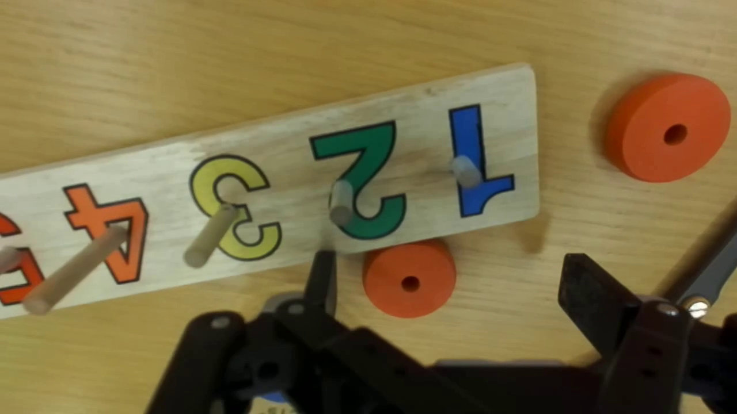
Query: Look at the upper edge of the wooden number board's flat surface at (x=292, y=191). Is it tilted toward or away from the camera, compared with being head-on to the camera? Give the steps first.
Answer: Normal (right, down, forward): x=0.02, y=0.44, z=-0.90
Result: Toward
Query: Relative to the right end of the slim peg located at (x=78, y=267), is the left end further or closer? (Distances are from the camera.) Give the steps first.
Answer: Ends: left (x=28, y=312); right (x=122, y=227)
Axis, right to left (right, down, forward): x=0.01, y=0.43, z=-0.90
Result: Closer
